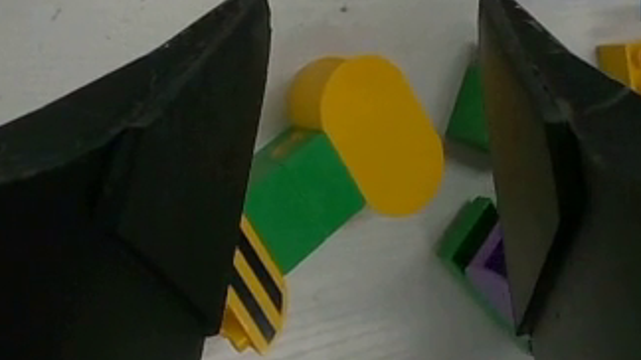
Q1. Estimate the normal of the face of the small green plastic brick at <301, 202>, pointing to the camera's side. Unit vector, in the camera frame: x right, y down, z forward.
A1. (0.41, 0.11, -0.91)

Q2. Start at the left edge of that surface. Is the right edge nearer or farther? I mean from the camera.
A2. Farther

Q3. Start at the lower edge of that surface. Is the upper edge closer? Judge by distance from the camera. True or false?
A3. True

